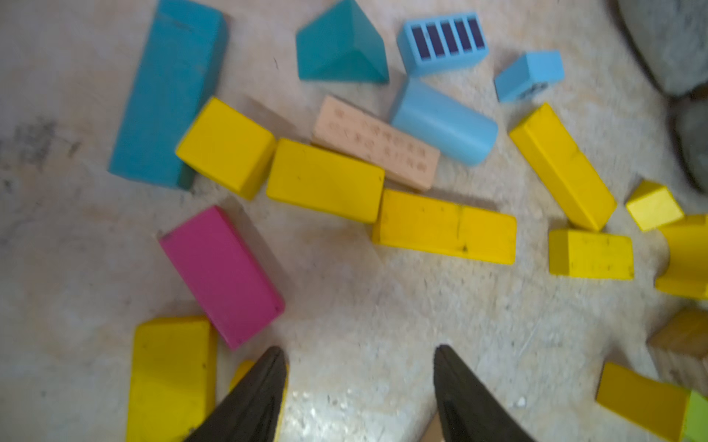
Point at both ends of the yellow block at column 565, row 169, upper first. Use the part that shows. column 528, row 114 and column 605, row 229
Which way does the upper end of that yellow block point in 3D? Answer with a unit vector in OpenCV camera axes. x=-0.63, y=-0.77, z=-0.08
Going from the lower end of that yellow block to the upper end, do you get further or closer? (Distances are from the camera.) closer
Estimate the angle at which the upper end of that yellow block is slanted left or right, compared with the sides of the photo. 34° left
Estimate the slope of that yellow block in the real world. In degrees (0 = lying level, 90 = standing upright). 1°
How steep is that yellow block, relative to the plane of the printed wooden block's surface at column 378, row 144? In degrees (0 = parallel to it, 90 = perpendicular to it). 0°
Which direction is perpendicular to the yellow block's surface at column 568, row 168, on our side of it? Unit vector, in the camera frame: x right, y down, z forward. x=0.20, y=-0.07, z=-0.98
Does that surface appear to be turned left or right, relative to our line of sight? right
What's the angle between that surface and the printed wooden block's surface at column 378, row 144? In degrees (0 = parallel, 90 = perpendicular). 1°
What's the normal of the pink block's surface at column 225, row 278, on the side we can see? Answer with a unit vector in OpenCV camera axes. x=0.23, y=-0.09, z=-0.97
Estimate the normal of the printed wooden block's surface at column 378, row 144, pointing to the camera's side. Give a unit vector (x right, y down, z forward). x=0.22, y=-0.08, z=-0.97
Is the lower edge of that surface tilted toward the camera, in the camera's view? yes
